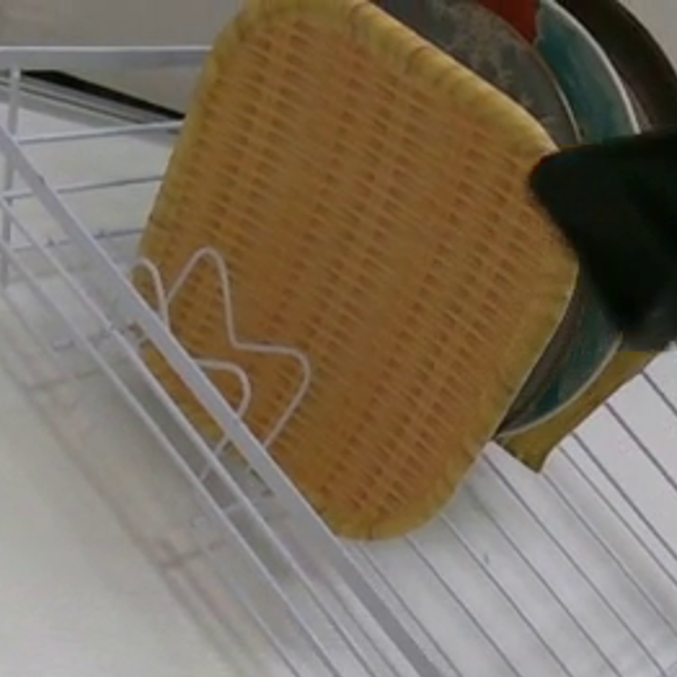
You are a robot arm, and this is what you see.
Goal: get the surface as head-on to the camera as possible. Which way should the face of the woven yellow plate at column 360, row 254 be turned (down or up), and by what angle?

turn it 1° up

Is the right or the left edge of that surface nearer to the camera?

right

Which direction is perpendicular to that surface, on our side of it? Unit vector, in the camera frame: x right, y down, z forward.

x=-0.54, y=0.08, z=-0.84

